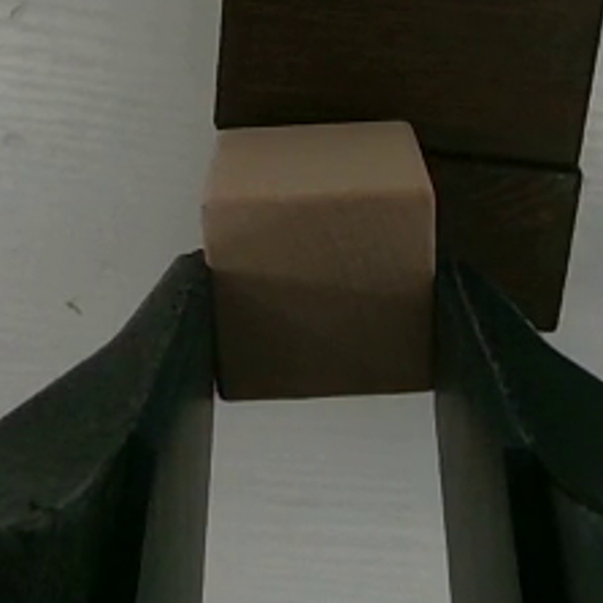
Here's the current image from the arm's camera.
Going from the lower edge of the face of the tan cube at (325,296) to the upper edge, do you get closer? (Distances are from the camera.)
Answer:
yes
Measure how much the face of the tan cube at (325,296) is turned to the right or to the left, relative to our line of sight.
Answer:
2 deg to the right
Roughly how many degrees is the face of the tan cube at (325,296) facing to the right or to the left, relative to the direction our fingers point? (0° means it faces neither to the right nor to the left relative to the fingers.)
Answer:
3 deg to the right
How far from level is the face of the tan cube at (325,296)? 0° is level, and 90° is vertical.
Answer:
3 deg
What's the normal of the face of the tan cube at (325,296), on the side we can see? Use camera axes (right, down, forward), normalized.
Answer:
[0.00, 0.42, -0.91]
